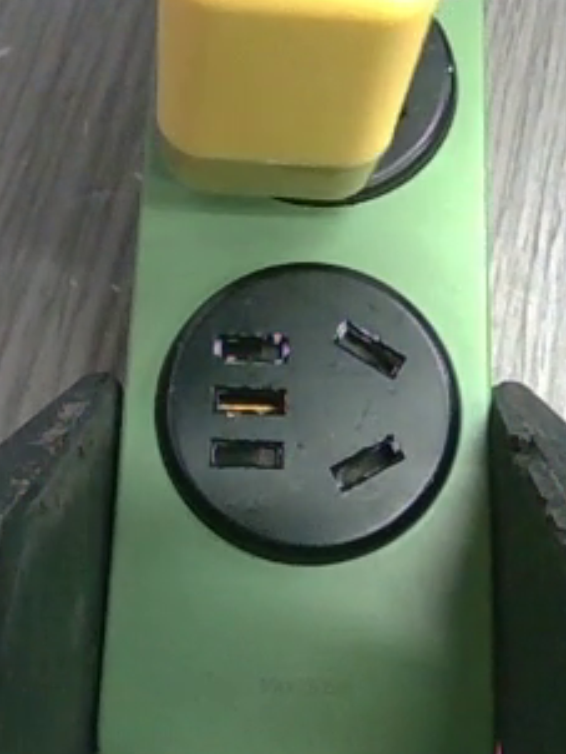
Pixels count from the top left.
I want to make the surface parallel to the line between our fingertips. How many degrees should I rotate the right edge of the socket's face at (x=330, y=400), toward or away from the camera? Turn it toward the camera by 5 degrees
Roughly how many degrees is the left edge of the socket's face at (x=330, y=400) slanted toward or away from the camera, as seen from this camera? Toward the camera by 6 degrees
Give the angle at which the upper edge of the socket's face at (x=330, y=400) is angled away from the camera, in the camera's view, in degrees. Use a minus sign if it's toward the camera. 13
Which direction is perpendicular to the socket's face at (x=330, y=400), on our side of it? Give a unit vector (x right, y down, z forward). x=0.07, y=-0.24, z=-0.97
